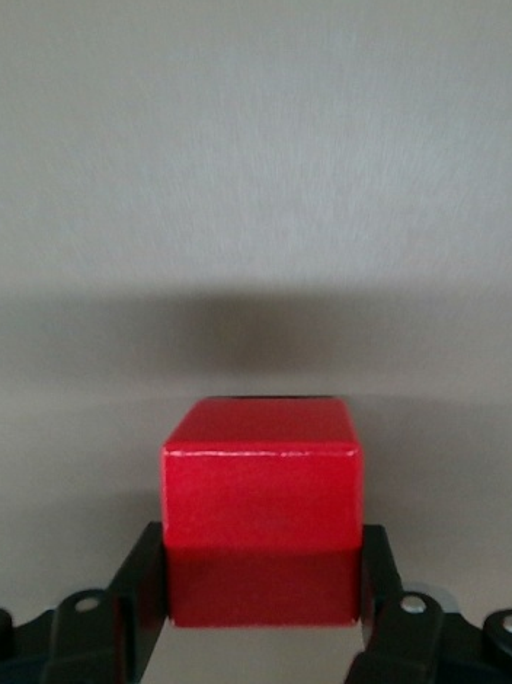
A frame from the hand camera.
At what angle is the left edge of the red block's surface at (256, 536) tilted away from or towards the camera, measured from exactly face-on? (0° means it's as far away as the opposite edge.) 4 deg away
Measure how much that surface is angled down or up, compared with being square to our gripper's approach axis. 2 deg down
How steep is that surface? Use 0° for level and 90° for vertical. 3 deg
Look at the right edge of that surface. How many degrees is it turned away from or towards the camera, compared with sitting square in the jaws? 0 deg
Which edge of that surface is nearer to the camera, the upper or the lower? upper
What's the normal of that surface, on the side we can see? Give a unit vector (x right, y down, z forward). x=-0.07, y=0.12, z=-0.99
